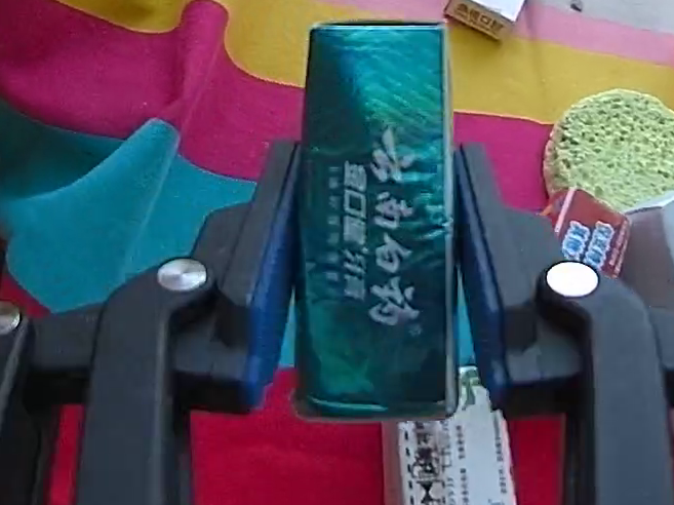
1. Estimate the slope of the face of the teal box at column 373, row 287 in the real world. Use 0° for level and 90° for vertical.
27 deg
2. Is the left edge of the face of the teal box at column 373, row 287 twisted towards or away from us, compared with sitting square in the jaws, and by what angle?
2 deg away
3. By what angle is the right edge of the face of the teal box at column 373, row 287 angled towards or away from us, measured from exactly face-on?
2 deg towards
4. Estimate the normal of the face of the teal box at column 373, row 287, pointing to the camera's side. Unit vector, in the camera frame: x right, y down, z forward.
x=-0.09, y=0.03, z=-1.00
